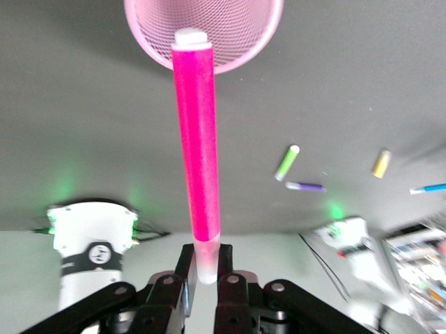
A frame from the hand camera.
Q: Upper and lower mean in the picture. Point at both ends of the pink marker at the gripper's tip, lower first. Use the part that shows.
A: 210,283 and 190,28
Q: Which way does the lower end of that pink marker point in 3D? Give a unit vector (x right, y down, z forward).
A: x=0.01, y=0.79, z=0.61
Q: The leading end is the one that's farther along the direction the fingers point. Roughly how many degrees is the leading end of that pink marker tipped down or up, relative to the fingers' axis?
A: 57 degrees down
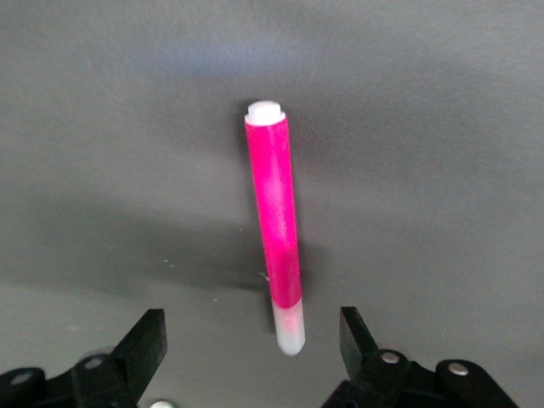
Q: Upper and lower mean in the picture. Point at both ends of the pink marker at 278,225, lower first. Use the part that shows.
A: 293,355 and 264,100
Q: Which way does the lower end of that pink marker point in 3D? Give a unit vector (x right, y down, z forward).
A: x=0.10, y=0.86, z=0.50
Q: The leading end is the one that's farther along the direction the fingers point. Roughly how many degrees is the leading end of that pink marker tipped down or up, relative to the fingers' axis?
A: 64 degrees down
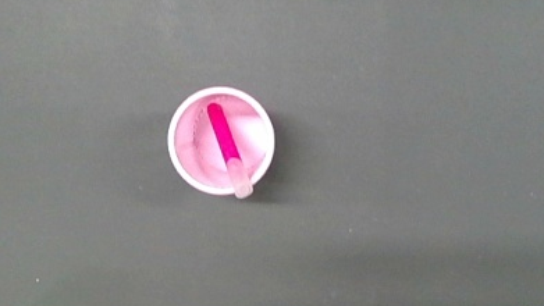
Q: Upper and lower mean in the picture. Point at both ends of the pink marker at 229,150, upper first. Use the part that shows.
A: 212,102 and 245,196
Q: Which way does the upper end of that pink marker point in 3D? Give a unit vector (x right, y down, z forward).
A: x=-0.33, y=-0.86, z=0.39
